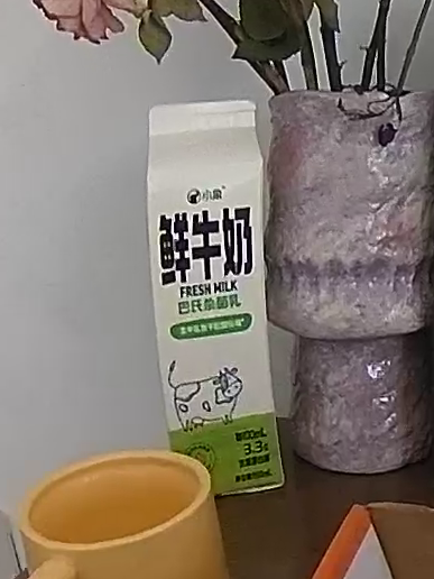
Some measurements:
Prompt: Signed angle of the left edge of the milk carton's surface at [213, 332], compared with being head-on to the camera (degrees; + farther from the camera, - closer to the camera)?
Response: -5

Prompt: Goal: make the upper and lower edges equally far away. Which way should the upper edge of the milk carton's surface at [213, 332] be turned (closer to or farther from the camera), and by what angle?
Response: turn it farther from the camera by 12 degrees

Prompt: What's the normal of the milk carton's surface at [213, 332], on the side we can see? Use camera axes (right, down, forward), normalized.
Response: x=0.09, y=0.17, z=-0.98

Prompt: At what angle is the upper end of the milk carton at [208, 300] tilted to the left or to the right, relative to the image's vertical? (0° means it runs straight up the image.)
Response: to the left by 4 degrees

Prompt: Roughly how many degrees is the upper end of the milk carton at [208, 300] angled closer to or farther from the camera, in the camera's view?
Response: closer to the camera by 10 degrees

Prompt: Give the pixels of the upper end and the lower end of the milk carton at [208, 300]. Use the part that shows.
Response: [205, 102] and [232, 497]

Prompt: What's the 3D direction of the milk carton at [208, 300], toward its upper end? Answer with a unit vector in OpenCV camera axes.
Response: x=-0.09, y=-0.98, z=-0.16

